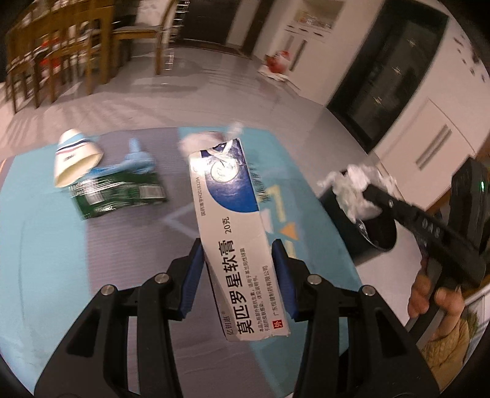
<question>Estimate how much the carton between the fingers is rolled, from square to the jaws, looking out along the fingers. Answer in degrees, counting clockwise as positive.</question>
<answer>-17</answer>
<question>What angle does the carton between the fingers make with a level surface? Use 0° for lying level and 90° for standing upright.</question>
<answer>11°.</answer>
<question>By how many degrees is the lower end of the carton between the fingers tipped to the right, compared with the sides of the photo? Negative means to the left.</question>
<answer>14</answer>
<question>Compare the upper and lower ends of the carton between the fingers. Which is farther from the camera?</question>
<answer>The upper end.</answer>
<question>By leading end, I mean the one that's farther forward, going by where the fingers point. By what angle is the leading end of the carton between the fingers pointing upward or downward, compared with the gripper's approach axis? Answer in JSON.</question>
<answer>{"direction": "up", "degrees": 54}</answer>
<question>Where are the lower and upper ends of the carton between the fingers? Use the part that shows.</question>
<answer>(261, 343) and (209, 129)</answer>
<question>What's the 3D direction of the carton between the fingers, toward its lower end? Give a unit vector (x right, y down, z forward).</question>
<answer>[0.25, 0.91, -0.33]</answer>
